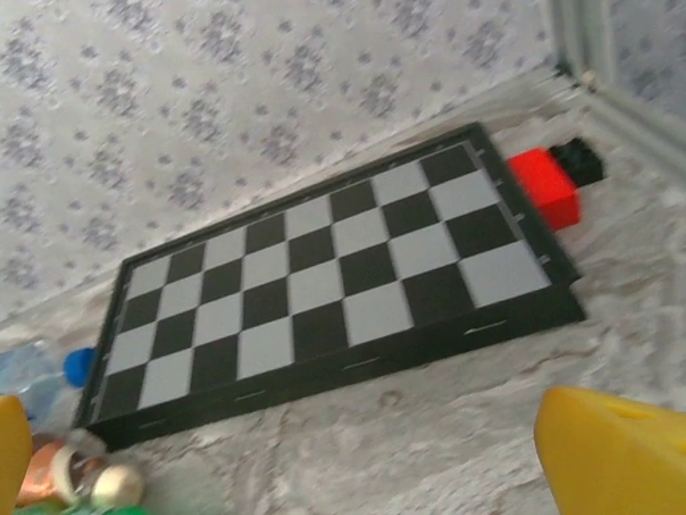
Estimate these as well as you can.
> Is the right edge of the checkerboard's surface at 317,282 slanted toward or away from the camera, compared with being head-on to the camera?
Toward.
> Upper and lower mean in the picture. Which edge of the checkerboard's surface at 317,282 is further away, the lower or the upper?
Upper.
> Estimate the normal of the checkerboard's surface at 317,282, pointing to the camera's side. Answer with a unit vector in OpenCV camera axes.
x=-0.35, y=-0.65, z=-0.67
